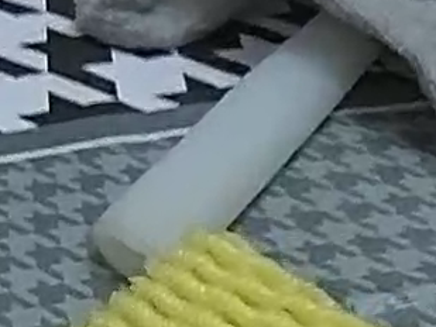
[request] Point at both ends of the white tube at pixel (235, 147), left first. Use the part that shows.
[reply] (112, 267) and (362, 30)
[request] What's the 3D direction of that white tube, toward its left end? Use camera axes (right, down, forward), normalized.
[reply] (-0.56, 0.54, -0.62)
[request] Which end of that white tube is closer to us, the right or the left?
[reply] The left end.
